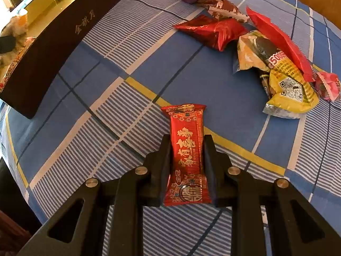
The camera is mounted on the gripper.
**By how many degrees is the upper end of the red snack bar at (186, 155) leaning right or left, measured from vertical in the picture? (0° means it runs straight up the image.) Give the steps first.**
Ends: upper (186, 104); lower (187, 205)
Result: 1° left

